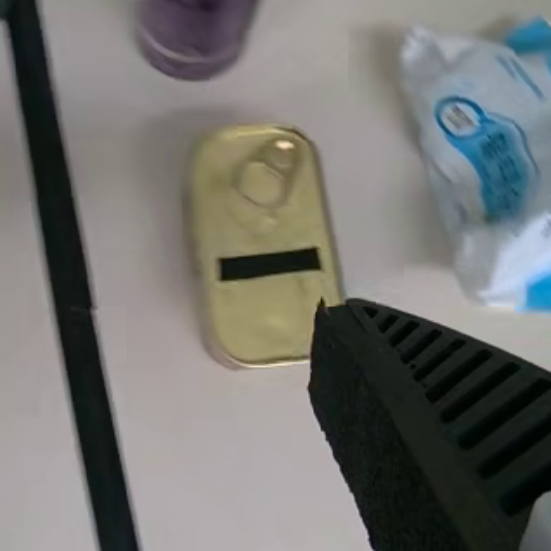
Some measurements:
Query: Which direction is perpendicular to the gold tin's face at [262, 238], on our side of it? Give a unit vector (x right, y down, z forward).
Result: x=0.22, y=-0.14, z=-0.97
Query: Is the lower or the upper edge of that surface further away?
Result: upper
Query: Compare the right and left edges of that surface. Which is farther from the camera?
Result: right
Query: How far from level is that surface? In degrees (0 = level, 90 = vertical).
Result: 3 deg
